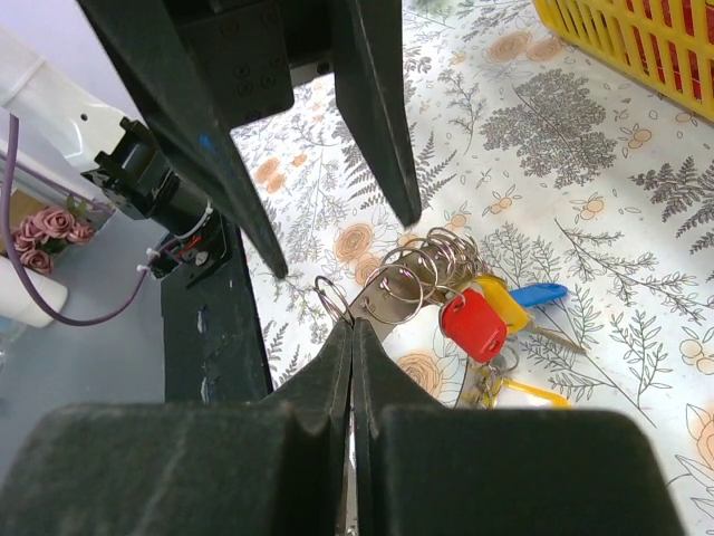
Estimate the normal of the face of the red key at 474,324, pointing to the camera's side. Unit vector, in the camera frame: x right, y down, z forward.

[0.14, 0.42, -0.89]

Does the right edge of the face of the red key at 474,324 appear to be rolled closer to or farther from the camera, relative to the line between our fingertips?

Farther.

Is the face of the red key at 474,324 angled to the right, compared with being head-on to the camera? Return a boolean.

True

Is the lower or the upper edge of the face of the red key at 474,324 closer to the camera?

Upper.

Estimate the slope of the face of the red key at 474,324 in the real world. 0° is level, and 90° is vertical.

71 degrees.

